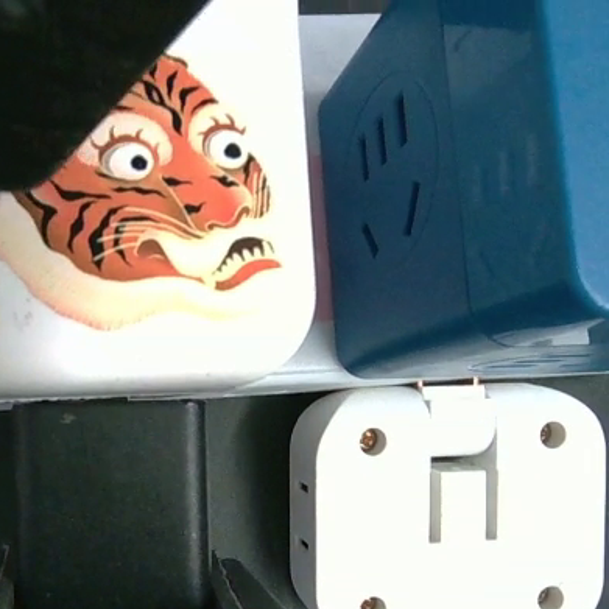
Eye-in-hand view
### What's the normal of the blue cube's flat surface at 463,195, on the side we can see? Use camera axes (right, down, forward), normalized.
(-0.92, 0.06, -0.39)

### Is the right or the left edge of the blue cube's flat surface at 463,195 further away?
Left

